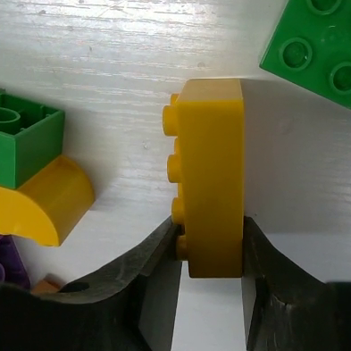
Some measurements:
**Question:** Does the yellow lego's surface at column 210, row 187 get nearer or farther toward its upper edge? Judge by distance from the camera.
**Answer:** Nearer

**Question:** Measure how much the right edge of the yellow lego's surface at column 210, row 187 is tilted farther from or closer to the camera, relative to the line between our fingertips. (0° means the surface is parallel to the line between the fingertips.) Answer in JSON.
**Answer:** {"direction": "none", "degrees": 0}

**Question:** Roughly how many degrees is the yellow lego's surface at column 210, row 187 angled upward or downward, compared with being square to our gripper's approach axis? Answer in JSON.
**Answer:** {"direction": "up", "degrees": 20}

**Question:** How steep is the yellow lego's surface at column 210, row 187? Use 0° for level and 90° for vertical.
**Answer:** 5 deg

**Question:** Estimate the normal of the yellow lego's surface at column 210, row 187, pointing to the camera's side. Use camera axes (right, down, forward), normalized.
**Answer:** x=-0.13, y=0.49, z=-0.86

